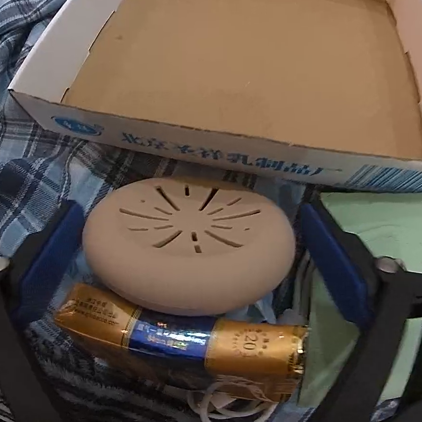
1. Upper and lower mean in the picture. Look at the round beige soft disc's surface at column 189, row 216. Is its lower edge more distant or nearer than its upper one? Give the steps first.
Normal (right, down, forward): (0.07, -0.82, -0.57)
Result: nearer
